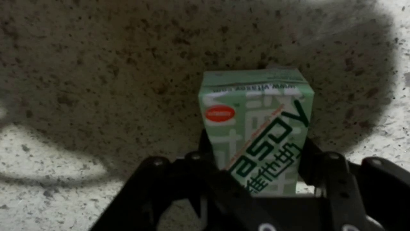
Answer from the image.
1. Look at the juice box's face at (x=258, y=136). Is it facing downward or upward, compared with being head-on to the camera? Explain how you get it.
Normal (right, down, forward): [-0.05, 0.48, -0.87]
Result: Downward.
